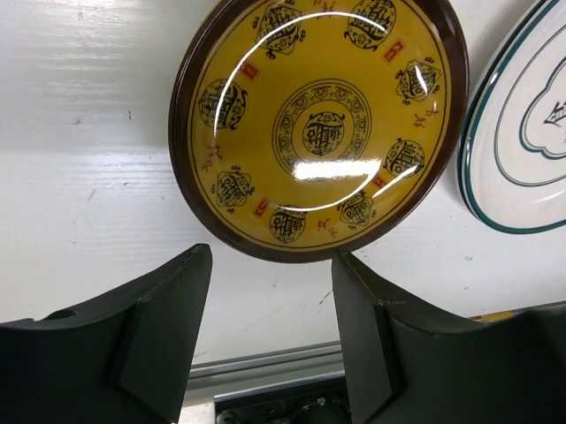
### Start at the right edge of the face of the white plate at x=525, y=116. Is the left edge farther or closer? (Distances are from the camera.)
closer

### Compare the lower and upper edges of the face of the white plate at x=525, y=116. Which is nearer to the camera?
upper

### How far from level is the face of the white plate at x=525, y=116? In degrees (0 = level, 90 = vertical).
3°

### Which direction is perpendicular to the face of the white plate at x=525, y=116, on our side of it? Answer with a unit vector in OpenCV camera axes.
(0.27, 0.50, -0.82)

